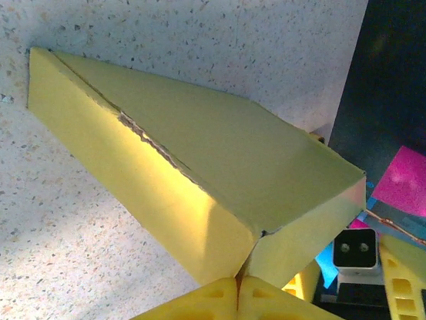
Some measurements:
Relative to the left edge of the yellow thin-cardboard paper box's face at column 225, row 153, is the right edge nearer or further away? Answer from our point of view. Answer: Further away.
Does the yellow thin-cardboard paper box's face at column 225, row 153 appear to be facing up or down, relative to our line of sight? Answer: Up.
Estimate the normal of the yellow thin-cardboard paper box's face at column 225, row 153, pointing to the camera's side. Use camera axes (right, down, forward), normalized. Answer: (0.39, -0.84, -0.38)
